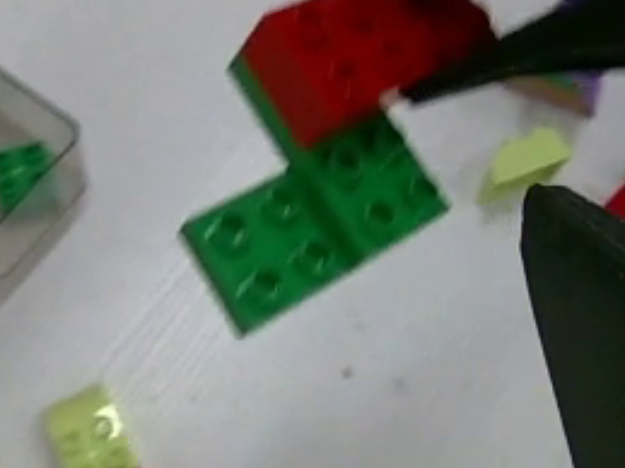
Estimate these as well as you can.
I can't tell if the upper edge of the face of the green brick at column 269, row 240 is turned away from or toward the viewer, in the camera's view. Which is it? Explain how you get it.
Normal (right, down, forward): x=0.29, y=-0.25, z=-0.92
Result: Away.
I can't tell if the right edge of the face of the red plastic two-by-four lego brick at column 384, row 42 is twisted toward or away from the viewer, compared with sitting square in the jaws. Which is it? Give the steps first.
Normal (right, down, forward): x=0.37, y=-0.27, z=-0.89
Line between the fingertips: x=1.00, y=-0.01, z=0.04
Result: Away.
